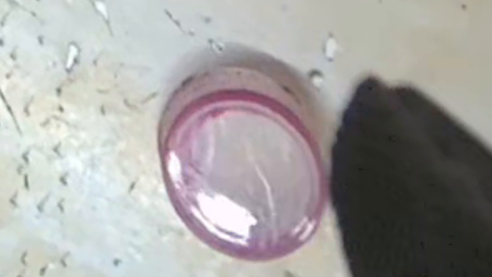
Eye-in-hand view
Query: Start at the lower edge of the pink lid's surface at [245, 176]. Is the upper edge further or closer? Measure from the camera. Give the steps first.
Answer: Normal (right, down, forward): x=0.09, y=0.40, z=-0.91
Result: closer
